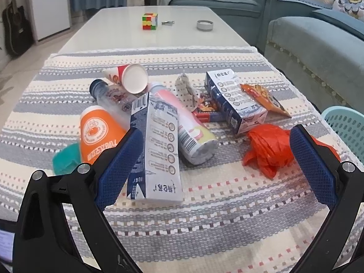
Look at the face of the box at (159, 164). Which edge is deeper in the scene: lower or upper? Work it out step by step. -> Normal (right, down, forward): [0.70, -0.37, -0.61]
Result: Upper
